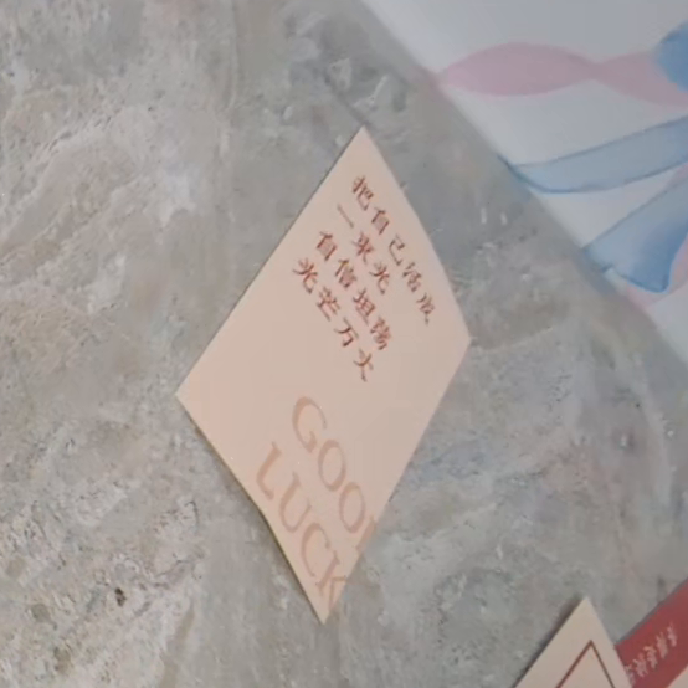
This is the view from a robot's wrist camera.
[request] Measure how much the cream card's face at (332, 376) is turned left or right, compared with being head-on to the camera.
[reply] 58 degrees right.
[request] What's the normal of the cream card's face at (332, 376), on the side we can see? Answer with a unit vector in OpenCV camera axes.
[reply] [0.84, -0.18, -0.51]
